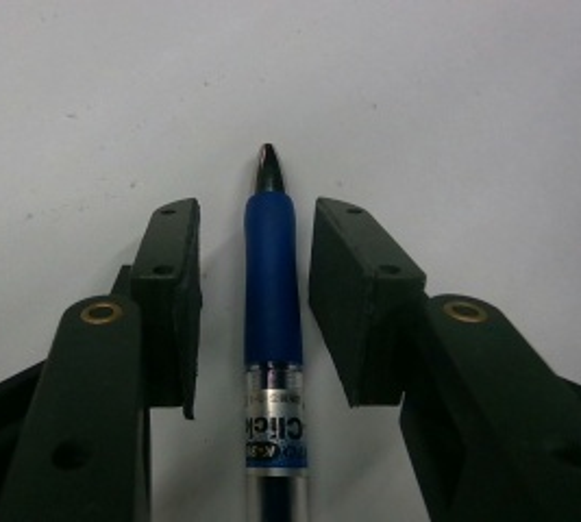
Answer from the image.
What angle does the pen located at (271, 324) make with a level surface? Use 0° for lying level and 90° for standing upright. 1°
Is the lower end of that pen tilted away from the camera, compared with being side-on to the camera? no
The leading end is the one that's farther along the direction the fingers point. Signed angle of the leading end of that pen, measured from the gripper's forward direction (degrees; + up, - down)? 50
